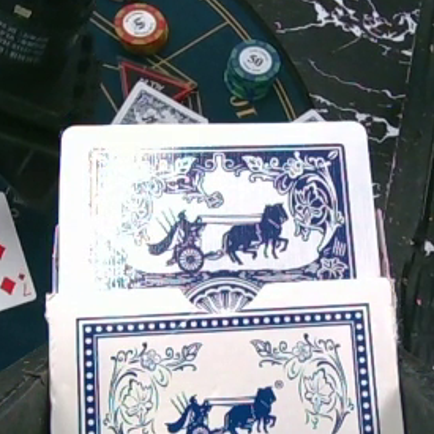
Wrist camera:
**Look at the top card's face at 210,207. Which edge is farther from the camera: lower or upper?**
Upper

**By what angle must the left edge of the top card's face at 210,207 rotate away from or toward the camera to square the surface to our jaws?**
Turn it away from the camera by 3°

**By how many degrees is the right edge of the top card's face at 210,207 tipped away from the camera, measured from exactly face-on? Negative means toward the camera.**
1

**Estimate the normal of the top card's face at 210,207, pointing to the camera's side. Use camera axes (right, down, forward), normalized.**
[0.02, -0.35, -0.94]

